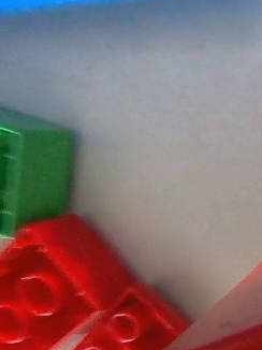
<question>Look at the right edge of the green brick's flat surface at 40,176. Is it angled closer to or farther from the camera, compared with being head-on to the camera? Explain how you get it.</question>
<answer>Normal (right, down, forward): x=0.83, y=0.20, z=-0.52
Result: farther from the camera</answer>
